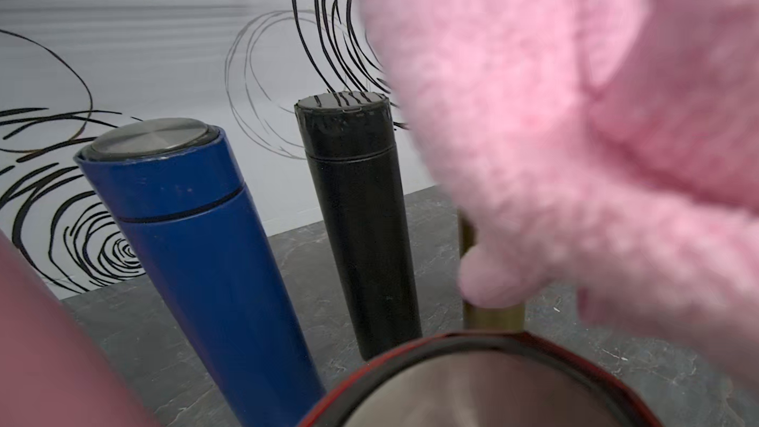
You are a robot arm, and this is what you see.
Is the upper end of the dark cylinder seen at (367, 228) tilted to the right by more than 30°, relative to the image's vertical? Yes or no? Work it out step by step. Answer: Ends: upper (331, 93); lower (398, 349)
Result: No.
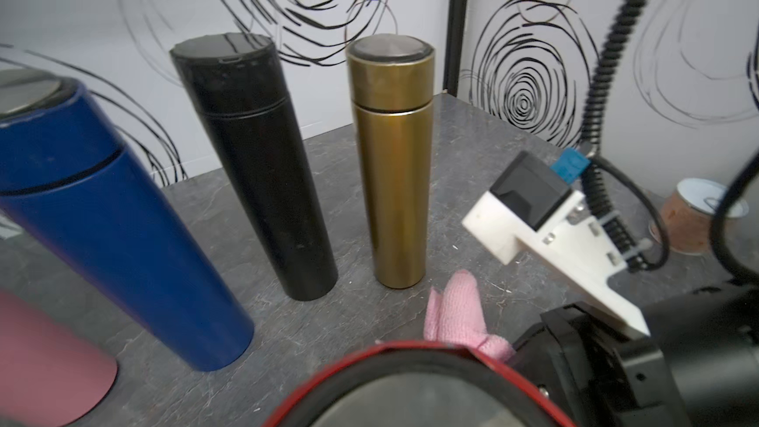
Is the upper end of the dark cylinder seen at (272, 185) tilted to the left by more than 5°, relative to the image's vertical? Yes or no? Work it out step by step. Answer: Ends: upper (217, 34); lower (314, 299)
Result: Yes.
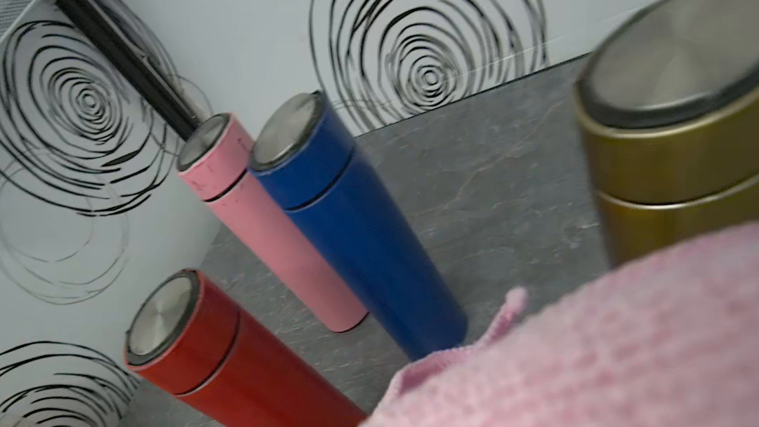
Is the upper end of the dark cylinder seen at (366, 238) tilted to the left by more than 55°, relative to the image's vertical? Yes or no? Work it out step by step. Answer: Ends: upper (272, 114); lower (450, 351)
Result: No.
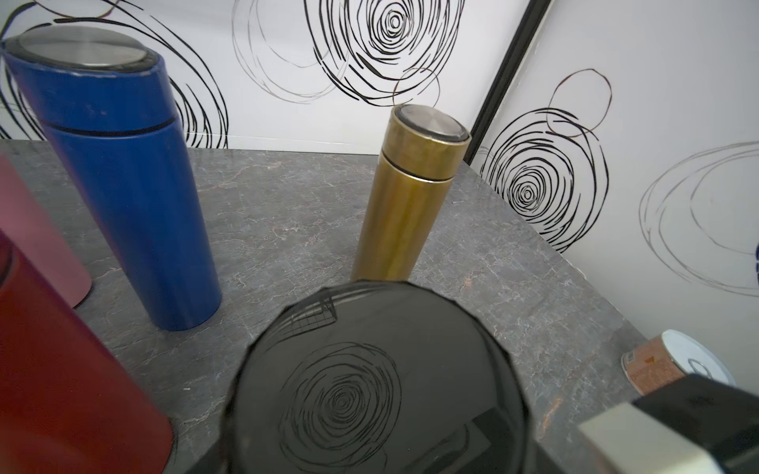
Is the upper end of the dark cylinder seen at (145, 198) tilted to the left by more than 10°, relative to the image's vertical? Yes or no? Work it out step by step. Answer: Ends: upper (78, 25); lower (194, 325)
Result: Yes.
